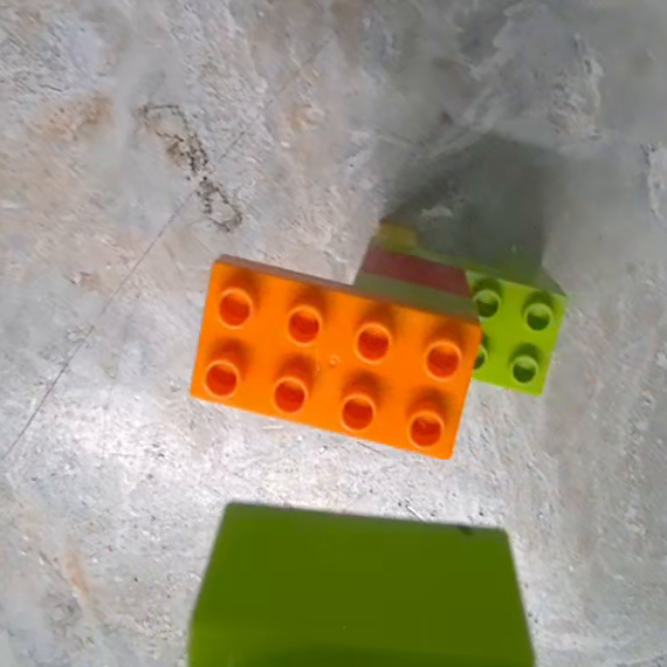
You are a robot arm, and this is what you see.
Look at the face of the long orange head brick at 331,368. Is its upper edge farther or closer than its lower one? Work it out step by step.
Normal (right, down, forward): [0.02, 0.29, -0.96]
Result: Closer
